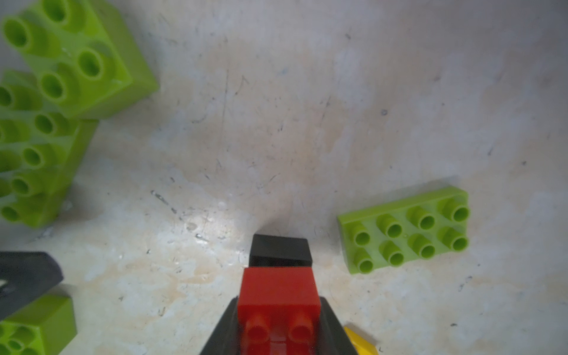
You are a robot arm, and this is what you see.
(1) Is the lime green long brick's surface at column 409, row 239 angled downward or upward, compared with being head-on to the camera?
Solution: down
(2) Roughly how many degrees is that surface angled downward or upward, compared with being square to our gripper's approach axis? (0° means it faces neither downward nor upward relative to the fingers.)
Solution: 13° up
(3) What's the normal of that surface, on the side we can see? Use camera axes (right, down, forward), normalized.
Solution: (-0.01, 0.18, -0.98)
